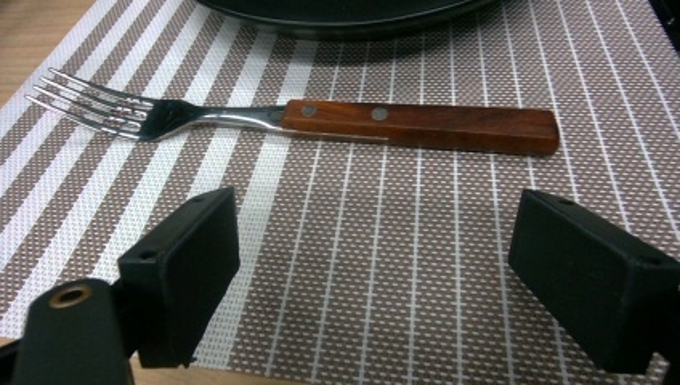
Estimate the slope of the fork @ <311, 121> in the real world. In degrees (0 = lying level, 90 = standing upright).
2°

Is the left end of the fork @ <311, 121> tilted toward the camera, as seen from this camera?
no

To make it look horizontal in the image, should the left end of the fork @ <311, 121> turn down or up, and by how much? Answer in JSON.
{"turn": "down", "degrees": 3}

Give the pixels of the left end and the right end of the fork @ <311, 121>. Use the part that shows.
<28, 110> and <560, 133>

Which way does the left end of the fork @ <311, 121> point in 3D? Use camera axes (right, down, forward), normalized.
(-0.97, -0.09, 0.21)

